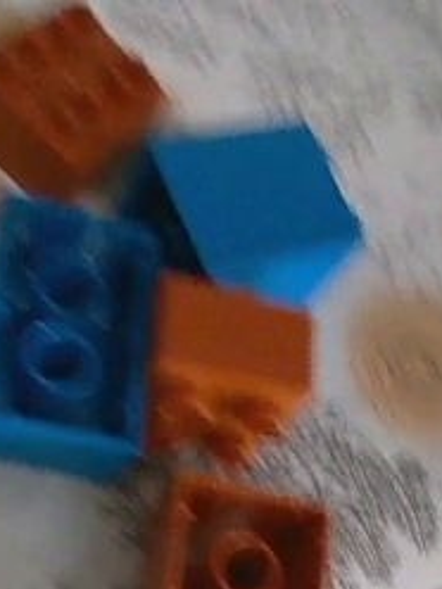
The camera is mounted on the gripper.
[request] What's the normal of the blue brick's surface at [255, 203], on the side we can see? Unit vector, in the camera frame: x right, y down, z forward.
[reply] [0.36, -0.51, -0.78]
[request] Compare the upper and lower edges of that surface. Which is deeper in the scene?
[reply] upper
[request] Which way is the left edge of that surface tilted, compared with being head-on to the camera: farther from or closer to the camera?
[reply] closer
